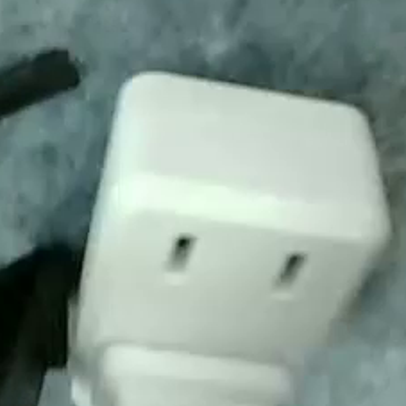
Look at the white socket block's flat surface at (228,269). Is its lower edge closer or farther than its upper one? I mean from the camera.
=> farther
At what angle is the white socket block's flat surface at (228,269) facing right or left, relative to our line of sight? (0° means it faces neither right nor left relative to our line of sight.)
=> right by 2°
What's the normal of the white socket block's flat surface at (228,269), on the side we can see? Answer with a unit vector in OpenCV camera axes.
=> (0.01, 0.67, -0.74)
